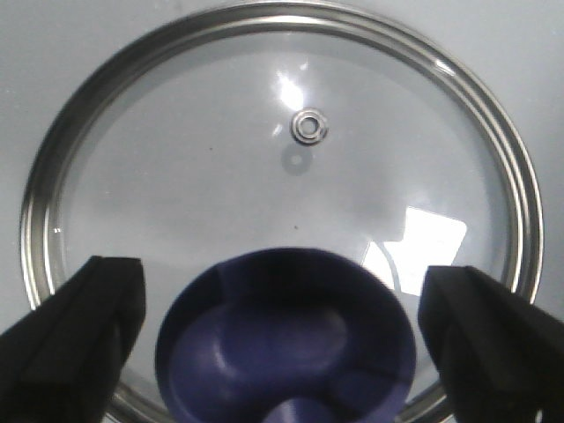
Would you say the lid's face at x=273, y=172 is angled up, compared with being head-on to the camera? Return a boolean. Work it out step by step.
Normal (right, down, forward): (0.01, 0.33, -0.95)
Result: False
